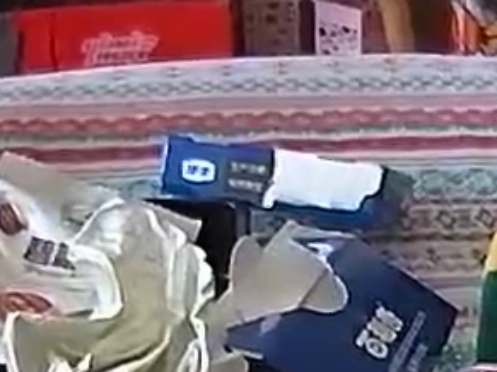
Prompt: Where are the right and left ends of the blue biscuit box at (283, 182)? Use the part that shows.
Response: (404, 208) and (161, 160)

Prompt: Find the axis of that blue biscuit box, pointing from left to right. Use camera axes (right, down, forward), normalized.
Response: (0.94, 0.18, -0.28)

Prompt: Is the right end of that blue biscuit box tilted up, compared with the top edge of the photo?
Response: no

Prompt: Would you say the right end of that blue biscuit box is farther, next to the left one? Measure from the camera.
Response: no

